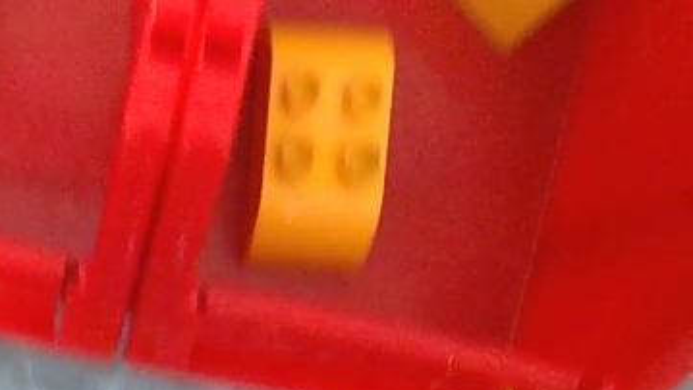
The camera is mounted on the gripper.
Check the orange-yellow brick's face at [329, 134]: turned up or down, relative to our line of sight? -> Up.
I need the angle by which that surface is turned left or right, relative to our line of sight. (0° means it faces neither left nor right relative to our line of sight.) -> 17° right.
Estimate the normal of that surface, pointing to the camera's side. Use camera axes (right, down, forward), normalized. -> x=0.31, y=-0.23, z=-0.92
